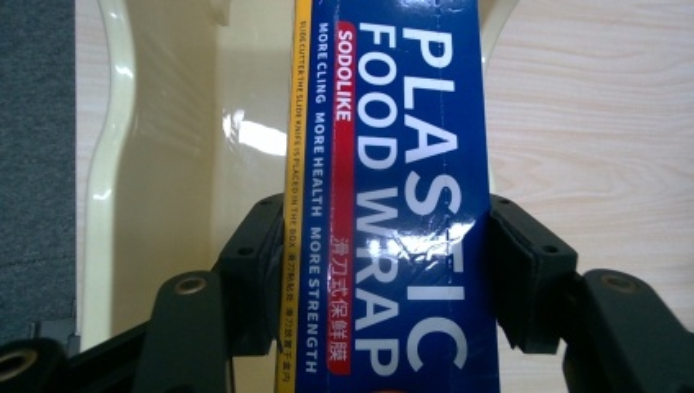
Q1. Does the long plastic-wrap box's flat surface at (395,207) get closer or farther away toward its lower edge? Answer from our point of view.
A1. Closer

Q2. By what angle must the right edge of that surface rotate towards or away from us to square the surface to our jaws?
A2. Turn it towards us by 7 degrees

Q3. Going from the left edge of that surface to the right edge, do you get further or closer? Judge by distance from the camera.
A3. Further

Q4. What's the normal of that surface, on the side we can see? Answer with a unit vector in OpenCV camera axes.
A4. [0.11, -0.20, -0.97]

